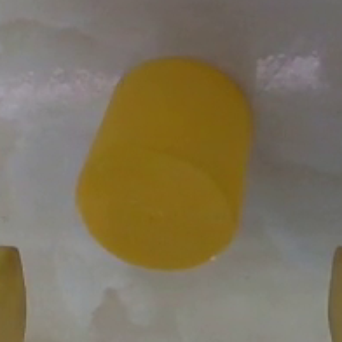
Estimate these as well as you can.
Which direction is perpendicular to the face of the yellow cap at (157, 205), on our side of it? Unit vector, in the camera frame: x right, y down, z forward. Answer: x=-0.19, y=0.60, z=-0.78
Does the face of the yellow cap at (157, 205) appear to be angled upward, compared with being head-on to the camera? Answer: Nope.
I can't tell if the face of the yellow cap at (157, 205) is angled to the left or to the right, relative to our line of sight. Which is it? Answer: To the left.
